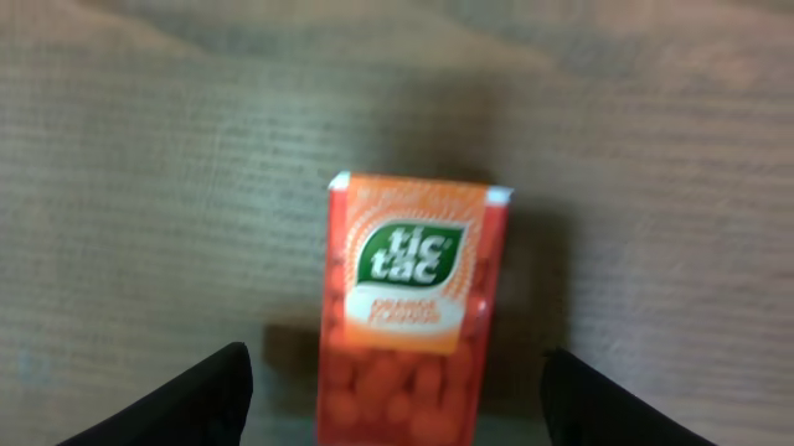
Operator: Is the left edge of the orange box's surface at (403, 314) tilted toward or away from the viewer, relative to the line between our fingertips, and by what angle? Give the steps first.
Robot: Normal (right, down, forward): x=-0.01, y=0.12, z=-0.99
Line between the fingertips: x=1.00, y=0.01, z=-0.04
Result: Toward by 2 degrees
